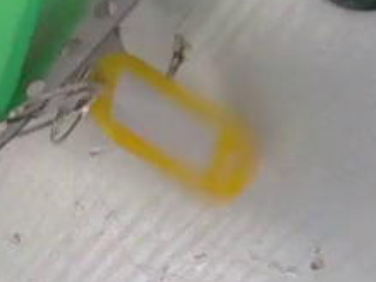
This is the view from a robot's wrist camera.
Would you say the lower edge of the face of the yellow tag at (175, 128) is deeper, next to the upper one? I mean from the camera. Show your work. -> Normal (right, down, forward): x=-0.17, y=0.18, z=-0.97
Result: Yes
